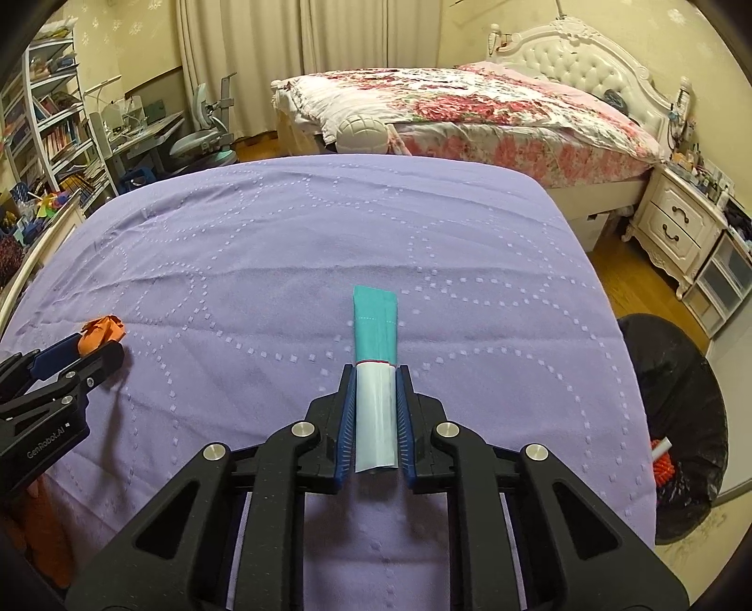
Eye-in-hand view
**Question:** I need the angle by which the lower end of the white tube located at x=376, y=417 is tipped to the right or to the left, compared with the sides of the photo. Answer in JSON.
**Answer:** {"direction": "none", "degrees": 0}

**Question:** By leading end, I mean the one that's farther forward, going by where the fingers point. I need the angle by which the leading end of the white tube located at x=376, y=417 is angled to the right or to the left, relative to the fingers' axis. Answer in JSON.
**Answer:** {"direction": "left", "degrees": 1}

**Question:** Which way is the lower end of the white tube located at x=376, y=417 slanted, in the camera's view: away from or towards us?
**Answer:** Towards.

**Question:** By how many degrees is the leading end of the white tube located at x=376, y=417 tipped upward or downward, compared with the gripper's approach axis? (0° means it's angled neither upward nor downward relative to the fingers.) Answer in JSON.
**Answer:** {"direction": "up", "degrees": 35}

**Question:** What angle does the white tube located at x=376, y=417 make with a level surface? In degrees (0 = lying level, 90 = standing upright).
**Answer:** 0°.

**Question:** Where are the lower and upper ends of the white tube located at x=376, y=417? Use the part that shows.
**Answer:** x=376, y=472 and x=375, y=361

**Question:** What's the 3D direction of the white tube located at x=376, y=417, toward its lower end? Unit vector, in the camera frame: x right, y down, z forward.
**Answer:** x=0.01, y=0.77, z=-0.64

